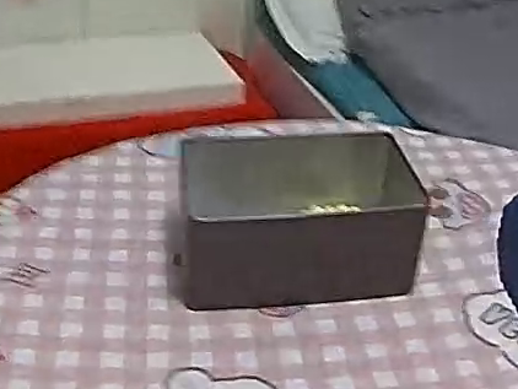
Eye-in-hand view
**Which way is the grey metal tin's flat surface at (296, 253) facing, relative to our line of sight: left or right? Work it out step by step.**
Normal (right, down, forward): [0.14, 0.54, -0.83]
Result: right

